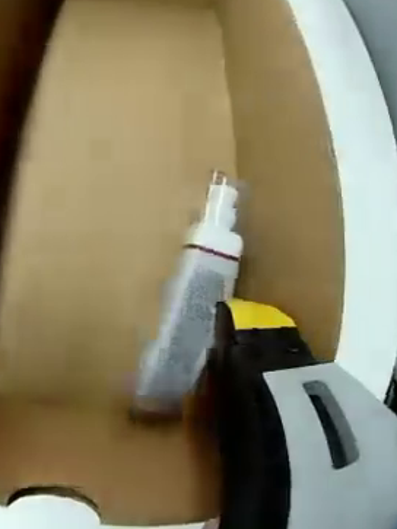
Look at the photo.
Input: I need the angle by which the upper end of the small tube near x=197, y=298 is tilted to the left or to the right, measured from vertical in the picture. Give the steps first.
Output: Ends: upper x=229, y=174; lower x=149, y=414
Result: 18 degrees right
